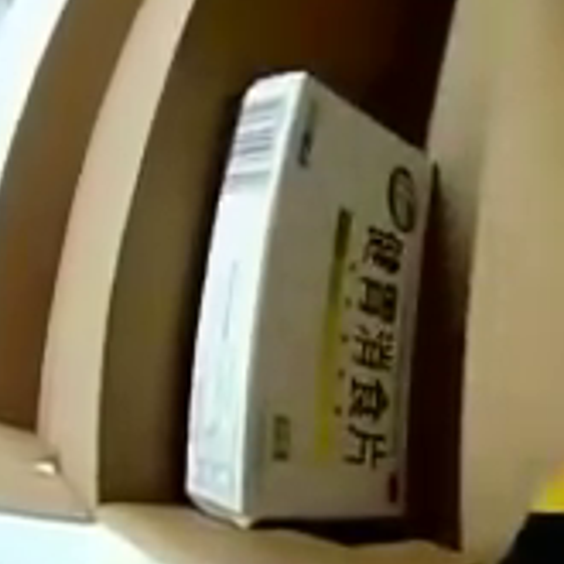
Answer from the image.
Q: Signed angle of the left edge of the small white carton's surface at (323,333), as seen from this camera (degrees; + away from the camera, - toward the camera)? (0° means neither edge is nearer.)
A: -42
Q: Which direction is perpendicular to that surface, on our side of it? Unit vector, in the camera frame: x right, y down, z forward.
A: [0.62, 0.01, -0.78]
